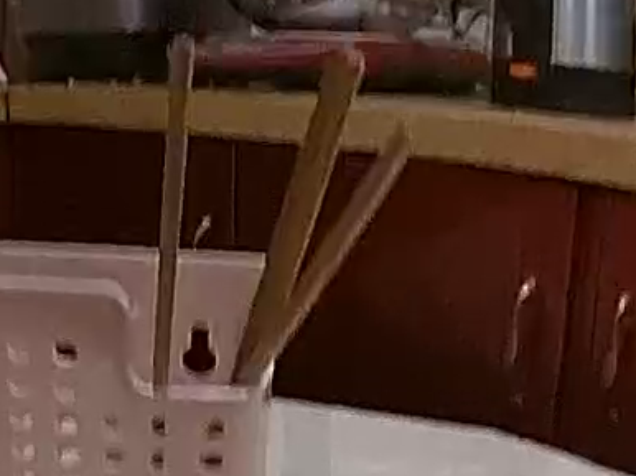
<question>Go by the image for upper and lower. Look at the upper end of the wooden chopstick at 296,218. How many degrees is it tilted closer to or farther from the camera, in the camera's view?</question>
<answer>30 deg closer to the camera</answer>
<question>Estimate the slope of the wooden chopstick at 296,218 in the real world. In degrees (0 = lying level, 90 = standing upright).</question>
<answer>65 deg</answer>
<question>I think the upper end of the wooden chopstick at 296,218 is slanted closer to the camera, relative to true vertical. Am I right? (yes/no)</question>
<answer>yes</answer>
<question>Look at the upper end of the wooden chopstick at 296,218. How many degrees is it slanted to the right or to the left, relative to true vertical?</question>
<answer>15 deg to the right</answer>
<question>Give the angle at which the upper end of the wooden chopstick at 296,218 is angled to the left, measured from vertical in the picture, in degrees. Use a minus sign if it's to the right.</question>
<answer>-19</answer>
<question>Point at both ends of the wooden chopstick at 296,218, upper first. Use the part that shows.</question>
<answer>352,49 and 238,386</answer>
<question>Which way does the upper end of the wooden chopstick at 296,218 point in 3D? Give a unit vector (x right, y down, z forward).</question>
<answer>x=0.30, y=-0.82, z=-0.49</answer>
